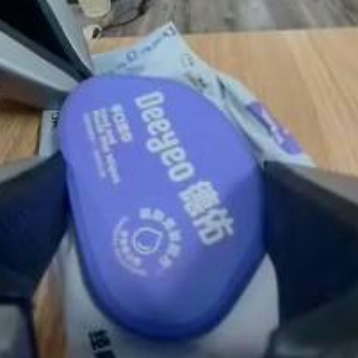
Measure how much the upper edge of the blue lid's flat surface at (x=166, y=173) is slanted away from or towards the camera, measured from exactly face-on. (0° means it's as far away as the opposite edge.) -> away by 22°
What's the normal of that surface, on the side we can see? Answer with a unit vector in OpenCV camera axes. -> x=0.02, y=-0.35, z=-0.94
